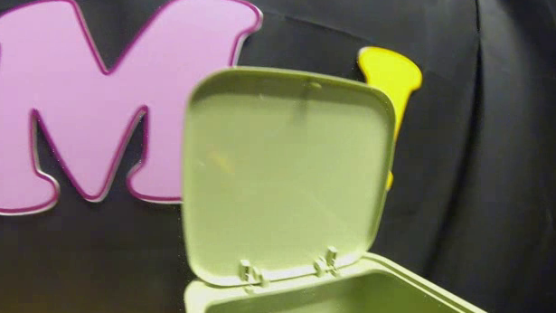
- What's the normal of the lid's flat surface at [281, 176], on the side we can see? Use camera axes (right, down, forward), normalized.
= x=0.41, y=0.14, z=-0.90
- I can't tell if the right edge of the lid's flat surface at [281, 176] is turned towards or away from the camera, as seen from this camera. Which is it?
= Away from the camera.
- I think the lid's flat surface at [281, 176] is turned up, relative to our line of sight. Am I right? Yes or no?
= No.
